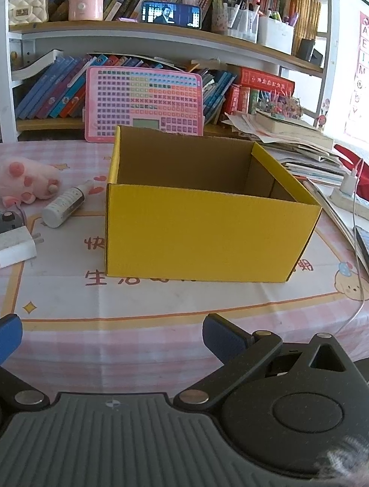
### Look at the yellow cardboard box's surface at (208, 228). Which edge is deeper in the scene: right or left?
right

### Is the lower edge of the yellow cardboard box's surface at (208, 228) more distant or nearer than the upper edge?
more distant

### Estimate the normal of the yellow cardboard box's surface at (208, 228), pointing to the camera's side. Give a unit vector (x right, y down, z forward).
(0.15, 0.63, -0.76)

